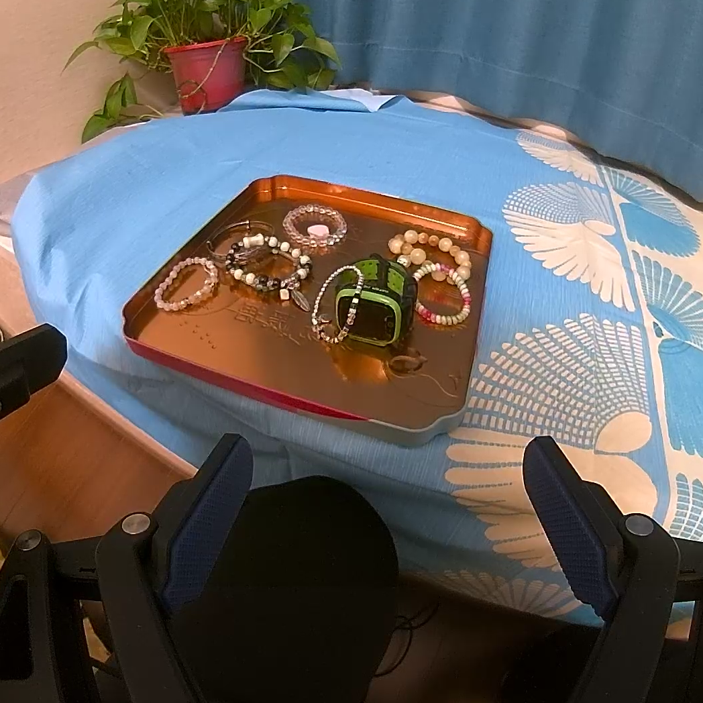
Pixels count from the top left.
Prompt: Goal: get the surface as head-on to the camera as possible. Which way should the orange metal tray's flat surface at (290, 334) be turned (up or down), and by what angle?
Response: Turn it down by 43 degrees.

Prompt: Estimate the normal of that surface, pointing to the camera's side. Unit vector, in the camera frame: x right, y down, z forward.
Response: x=0.02, y=-0.65, z=-0.76

